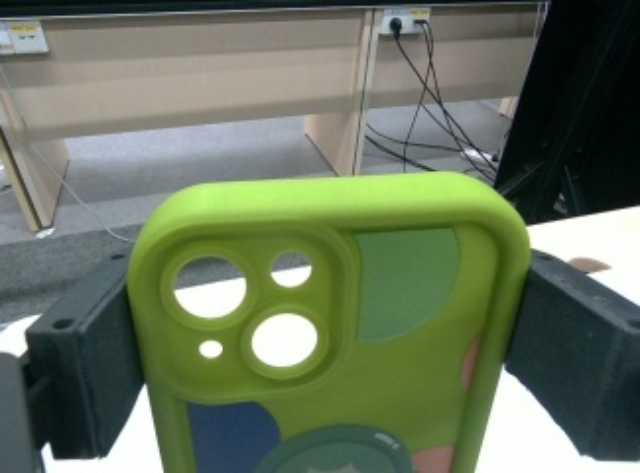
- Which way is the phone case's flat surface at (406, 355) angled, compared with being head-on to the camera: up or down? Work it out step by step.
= Normal (right, down, forward): [0.15, 0.34, -0.93]
Result: Down
